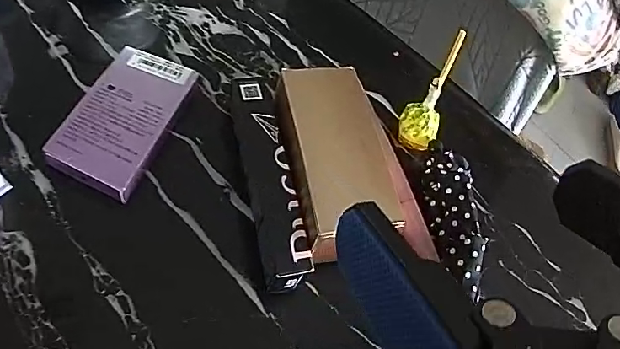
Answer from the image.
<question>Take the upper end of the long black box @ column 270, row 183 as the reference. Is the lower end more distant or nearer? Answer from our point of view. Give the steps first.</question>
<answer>Ends: lower column 293, row 290; upper column 243, row 76
Axis, upper to lower (right, down, forward): x=0.26, y=0.86, z=-0.45
Result: Nearer</answer>
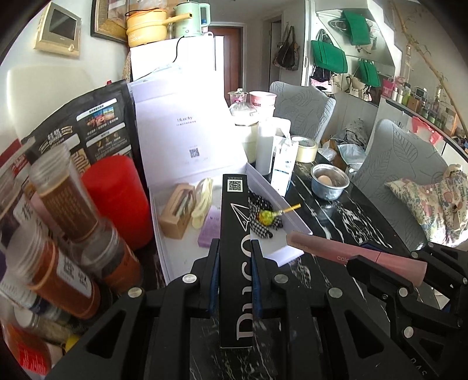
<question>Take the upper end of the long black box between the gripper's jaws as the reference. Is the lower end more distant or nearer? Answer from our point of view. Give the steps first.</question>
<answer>Ends: lower column 234, row 348; upper column 236, row 174
Axis, upper to lower (right, down, forward): x=-0.01, y=0.83, z=-0.56
Result: Nearer</answer>
